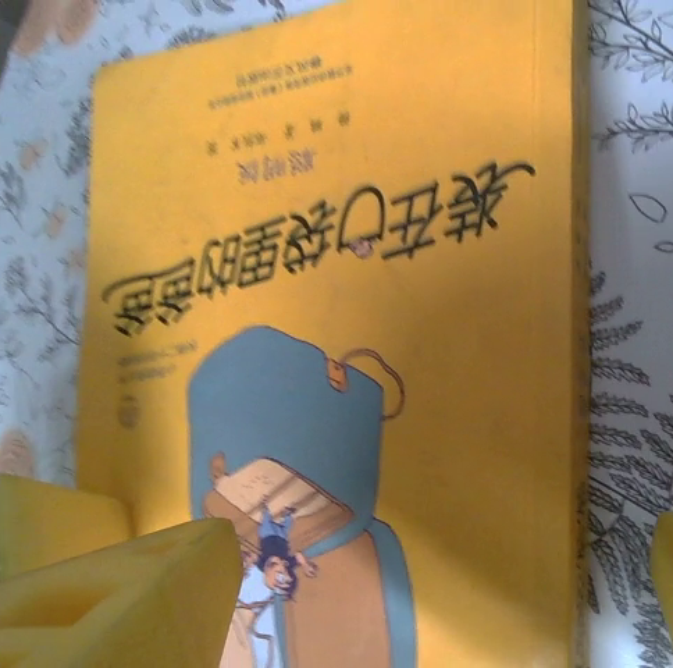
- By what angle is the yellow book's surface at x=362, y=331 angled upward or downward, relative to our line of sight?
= up by 9 degrees
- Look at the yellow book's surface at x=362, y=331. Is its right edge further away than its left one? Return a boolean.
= false
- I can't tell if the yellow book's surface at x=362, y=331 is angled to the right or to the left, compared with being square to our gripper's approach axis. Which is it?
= left
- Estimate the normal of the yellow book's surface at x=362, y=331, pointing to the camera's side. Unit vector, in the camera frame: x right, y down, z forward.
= x=-0.61, y=-0.12, z=-0.78
